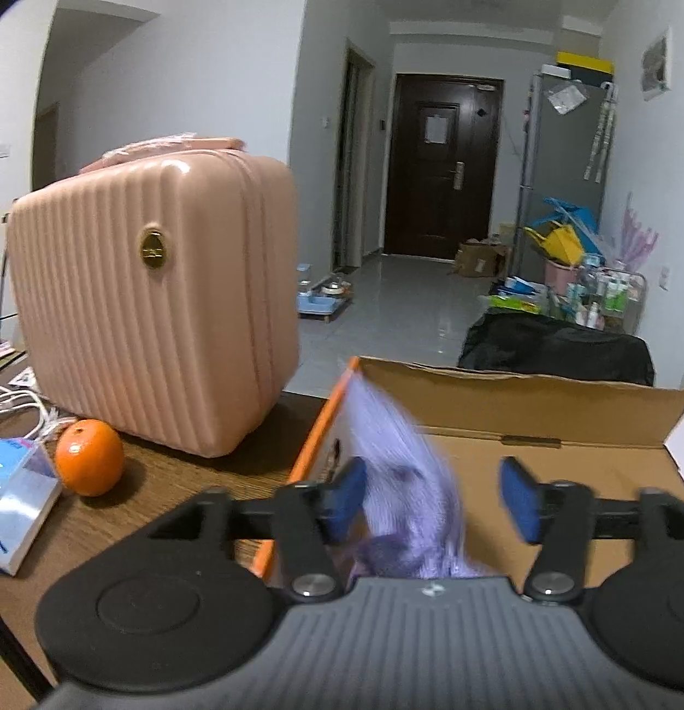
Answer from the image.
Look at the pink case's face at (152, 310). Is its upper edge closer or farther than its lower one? Closer
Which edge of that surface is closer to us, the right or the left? The right edge
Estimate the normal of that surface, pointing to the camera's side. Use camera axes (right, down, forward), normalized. [-0.30, 0.41, -0.86]
